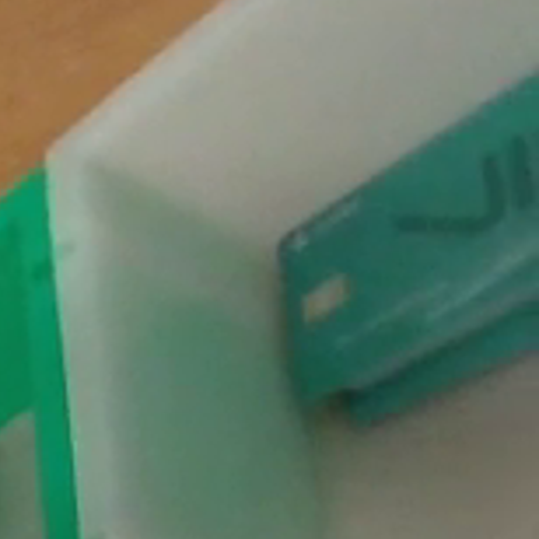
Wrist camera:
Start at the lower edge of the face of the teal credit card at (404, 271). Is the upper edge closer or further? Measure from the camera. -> further
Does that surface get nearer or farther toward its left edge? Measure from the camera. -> farther
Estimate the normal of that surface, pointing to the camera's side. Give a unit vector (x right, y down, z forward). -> (-0.61, -0.36, -0.71)
